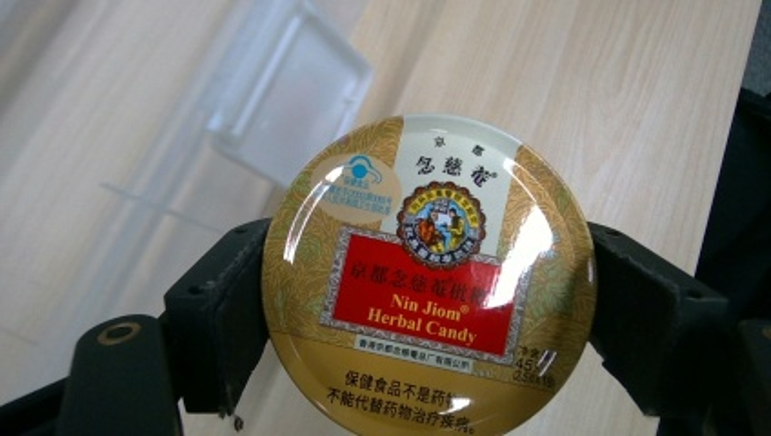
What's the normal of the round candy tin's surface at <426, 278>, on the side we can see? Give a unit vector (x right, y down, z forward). [-0.02, -0.05, -1.00]
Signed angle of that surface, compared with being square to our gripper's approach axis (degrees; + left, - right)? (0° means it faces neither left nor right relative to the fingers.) 1
